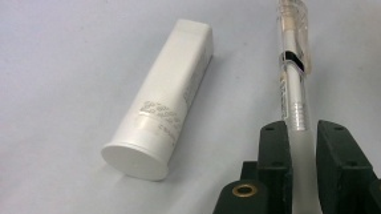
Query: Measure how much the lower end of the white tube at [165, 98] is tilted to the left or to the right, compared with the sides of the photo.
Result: left by 26°
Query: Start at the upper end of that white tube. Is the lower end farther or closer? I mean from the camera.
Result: closer
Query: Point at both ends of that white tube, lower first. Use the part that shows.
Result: [129, 175] and [202, 21]
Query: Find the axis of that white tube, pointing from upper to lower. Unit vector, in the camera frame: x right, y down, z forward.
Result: x=-0.30, y=0.72, z=-0.62
